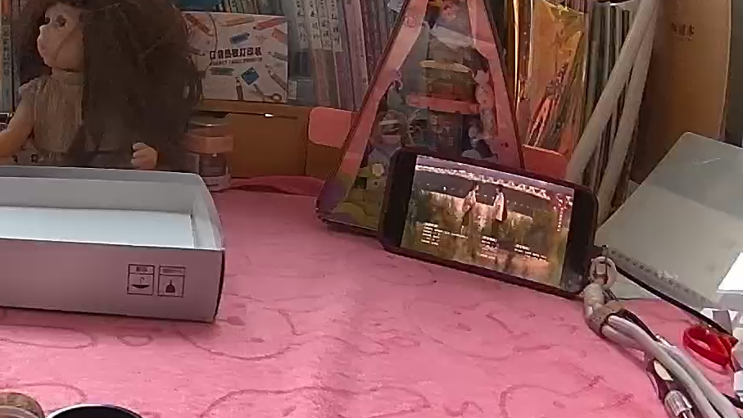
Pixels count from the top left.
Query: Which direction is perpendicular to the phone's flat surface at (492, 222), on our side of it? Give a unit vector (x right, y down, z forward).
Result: (-0.19, -0.20, -0.96)
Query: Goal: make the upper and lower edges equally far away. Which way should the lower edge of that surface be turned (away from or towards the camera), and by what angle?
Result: Turn it away from the camera by 11°
